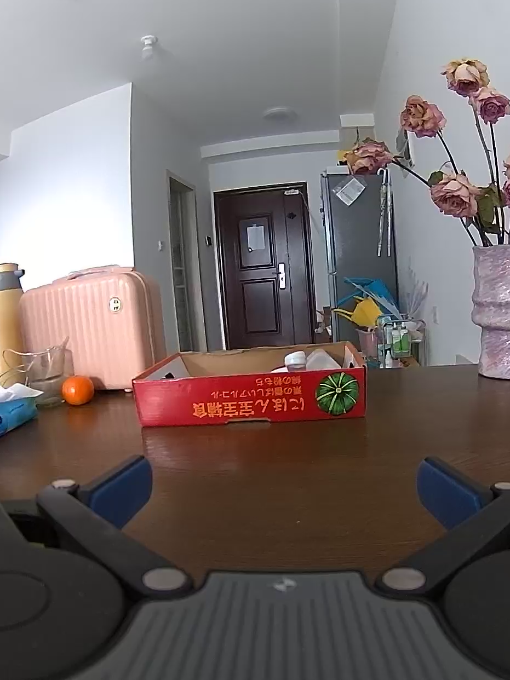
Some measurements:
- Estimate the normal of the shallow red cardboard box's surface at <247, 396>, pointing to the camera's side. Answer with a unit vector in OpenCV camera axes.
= x=-0.11, y=0.20, z=-0.97
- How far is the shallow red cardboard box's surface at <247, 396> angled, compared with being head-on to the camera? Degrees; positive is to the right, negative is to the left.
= -8
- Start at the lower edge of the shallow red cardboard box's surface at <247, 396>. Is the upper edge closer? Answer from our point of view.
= yes
